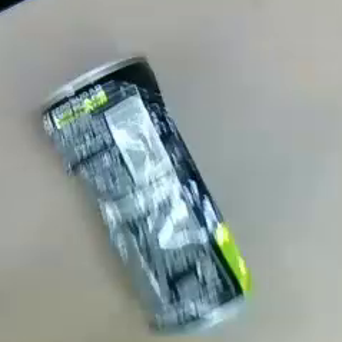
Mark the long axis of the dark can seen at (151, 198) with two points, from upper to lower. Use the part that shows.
(87, 73) and (213, 324)
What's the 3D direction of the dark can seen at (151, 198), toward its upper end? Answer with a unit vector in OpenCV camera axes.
x=-0.44, y=-0.90, z=-0.04
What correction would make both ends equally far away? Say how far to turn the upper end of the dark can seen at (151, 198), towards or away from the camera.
Turn it away from the camera by 4 degrees
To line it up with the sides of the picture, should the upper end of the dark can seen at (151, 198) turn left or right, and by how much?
Turn it right by 27 degrees
